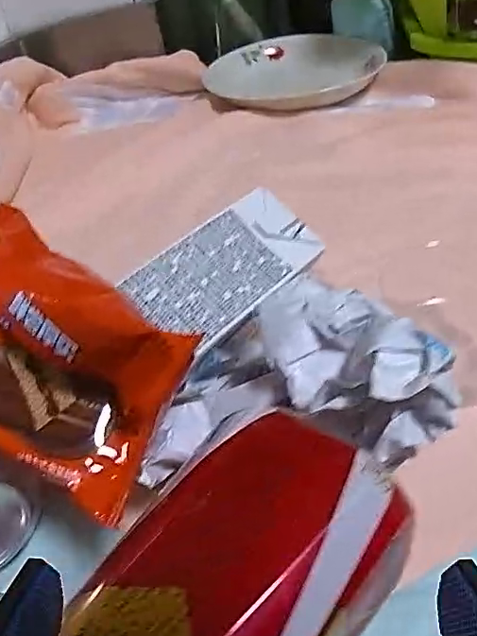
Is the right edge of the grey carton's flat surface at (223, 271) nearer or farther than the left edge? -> Farther.
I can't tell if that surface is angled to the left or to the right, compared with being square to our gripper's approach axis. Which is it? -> To the right.
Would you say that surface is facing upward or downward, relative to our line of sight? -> Upward.
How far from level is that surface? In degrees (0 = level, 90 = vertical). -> 33 degrees.
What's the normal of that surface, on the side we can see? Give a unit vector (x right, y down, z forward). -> [0.31, -0.49, -0.82]
